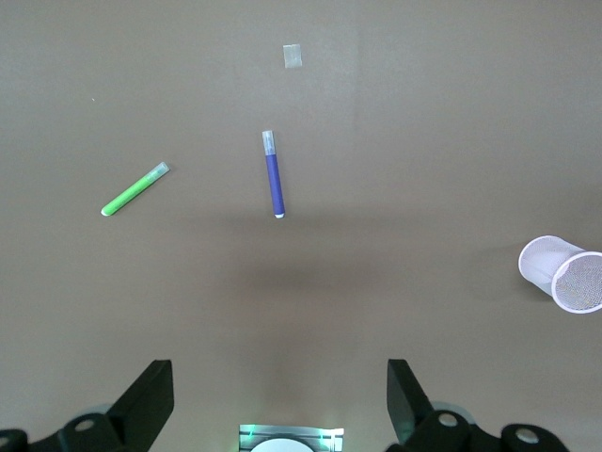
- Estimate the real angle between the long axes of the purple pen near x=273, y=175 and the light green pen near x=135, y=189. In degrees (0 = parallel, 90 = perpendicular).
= 64 deg.
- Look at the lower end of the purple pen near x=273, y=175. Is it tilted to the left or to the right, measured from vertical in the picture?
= Right.
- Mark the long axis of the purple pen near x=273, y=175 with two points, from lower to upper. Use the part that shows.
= x=280, y=218 and x=267, y=131
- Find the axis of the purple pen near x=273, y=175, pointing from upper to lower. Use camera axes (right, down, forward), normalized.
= x=0.14, y=0.98, z=0.16
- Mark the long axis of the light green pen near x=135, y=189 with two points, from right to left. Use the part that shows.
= x=167, y=165 and x=102, y=214
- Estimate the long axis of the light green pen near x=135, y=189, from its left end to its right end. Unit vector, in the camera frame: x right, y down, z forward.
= x=0.82, y=-0.54, z=-0.18
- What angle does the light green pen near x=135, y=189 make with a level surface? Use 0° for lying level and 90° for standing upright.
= 0 deg.
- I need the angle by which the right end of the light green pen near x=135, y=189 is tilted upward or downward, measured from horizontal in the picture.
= Up by 37 deg.
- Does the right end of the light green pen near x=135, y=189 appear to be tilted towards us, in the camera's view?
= Yes.
